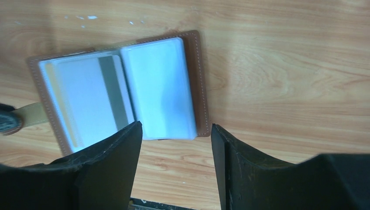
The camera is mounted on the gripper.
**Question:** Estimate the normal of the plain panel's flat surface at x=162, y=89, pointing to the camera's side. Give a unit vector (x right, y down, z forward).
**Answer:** x=-0.10, y=0.35, z=-0.93

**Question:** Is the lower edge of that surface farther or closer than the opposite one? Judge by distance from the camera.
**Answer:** farther

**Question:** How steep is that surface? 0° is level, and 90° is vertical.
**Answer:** 1 degree

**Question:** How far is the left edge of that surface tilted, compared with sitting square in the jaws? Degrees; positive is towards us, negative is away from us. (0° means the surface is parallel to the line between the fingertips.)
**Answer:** -6

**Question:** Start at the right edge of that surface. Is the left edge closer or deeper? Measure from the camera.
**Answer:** deeper

